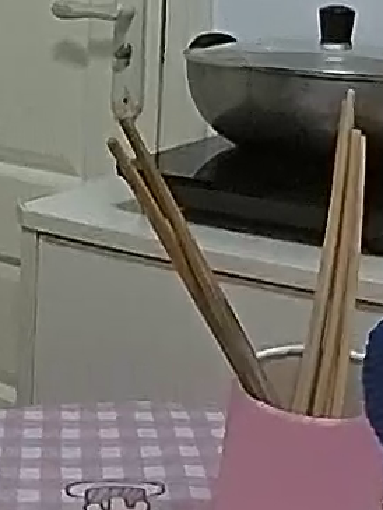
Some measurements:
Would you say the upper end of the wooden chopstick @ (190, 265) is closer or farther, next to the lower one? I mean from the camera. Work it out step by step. Ends: upper (113, 128); lower (266, 401)
Axis, lower to upper (right, down, forward): [-0.45, -0.80, -0.40]
Result: Closer
